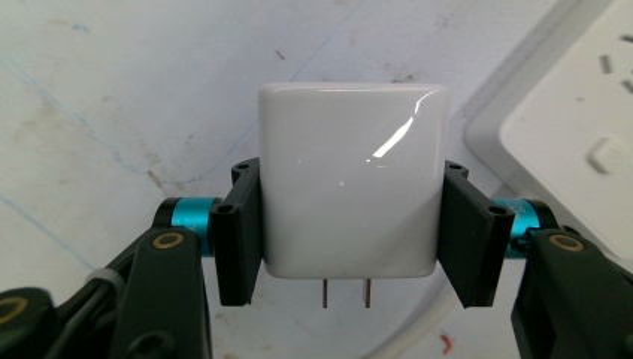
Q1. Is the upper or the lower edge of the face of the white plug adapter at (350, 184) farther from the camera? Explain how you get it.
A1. Normal (right, down, forward): (0.01, 0.20, -0.98)
Result: Lower.

